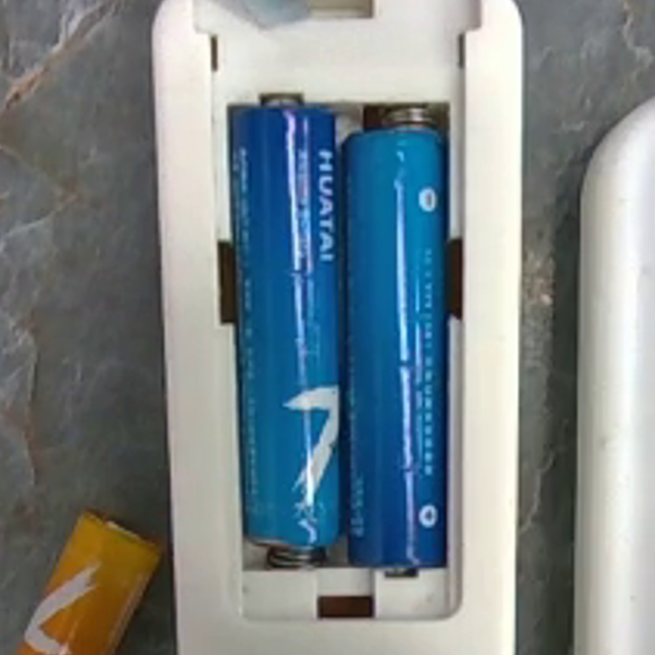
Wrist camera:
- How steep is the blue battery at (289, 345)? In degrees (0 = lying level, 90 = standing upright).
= 1 degree.
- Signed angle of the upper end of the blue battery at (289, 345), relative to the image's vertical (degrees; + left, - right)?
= 1
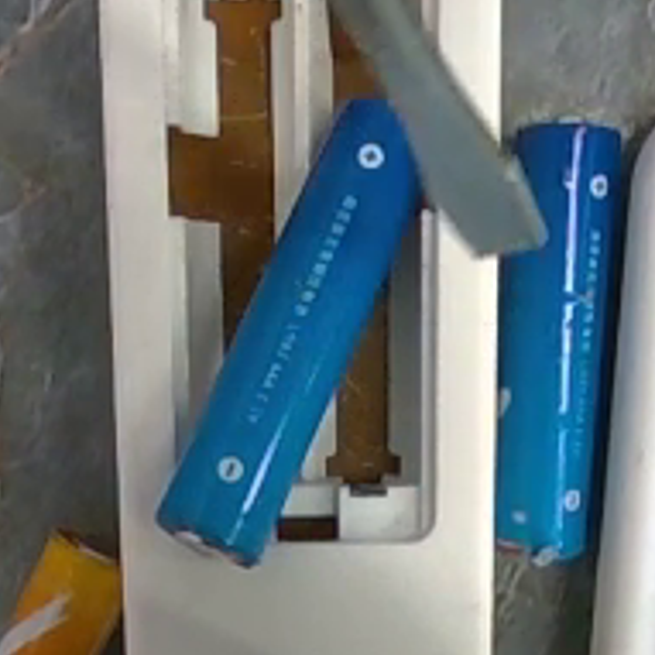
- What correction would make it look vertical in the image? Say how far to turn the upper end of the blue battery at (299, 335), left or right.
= Turn it left by 24 degrees.
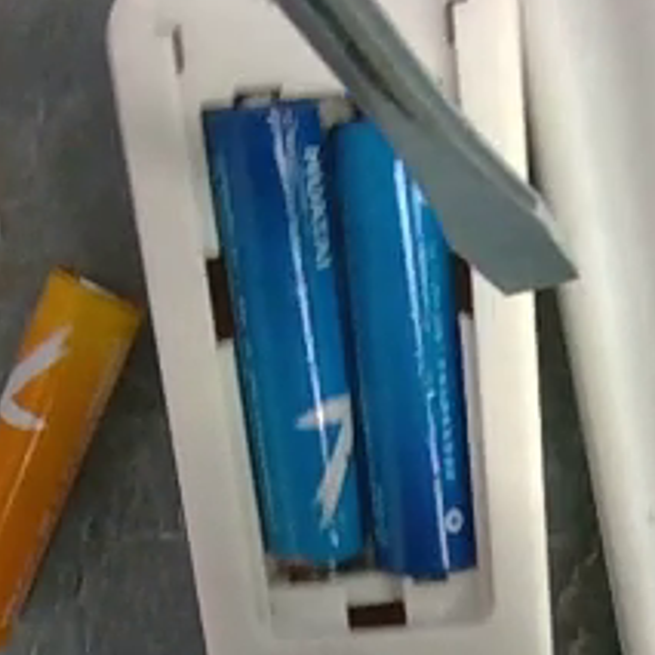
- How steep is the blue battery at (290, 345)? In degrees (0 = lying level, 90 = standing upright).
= 2 degrees.
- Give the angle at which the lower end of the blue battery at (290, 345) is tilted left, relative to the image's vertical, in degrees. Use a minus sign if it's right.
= -6
